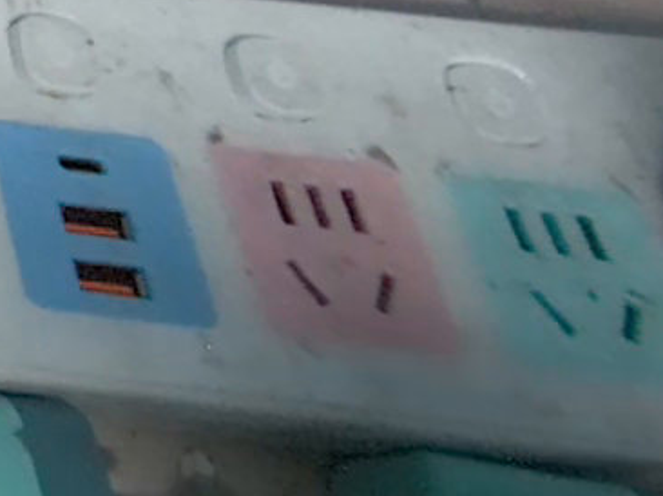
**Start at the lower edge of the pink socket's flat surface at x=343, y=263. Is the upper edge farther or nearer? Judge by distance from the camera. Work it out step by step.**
Normal (right, down, forward): x=0.63, y=-0.31, z=-0.71
Result: farther

